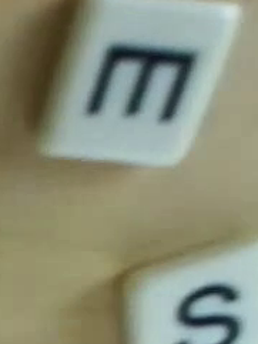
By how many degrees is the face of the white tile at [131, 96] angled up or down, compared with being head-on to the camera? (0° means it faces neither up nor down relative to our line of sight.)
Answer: down by 17 degrees
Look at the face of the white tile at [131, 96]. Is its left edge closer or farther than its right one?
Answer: closer
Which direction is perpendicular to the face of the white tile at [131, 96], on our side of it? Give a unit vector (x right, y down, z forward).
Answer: [0.42, 0.32, -0.85]
